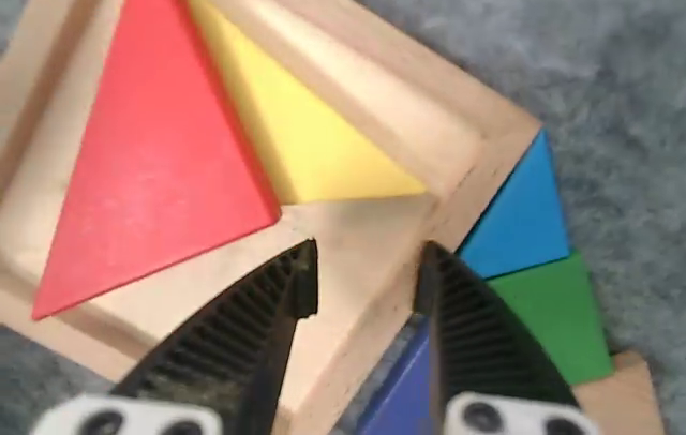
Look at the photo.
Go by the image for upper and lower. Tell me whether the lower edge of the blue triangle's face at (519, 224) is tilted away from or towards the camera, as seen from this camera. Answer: away
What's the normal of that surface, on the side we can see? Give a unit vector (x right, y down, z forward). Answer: [-0.05, 0.29, -0.96]
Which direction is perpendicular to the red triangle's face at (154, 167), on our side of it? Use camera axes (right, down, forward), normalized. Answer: [-0.02, 0.28, -0.96]
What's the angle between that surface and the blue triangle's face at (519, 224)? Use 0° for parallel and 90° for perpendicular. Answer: 2°
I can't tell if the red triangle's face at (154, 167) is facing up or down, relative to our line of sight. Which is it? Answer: down
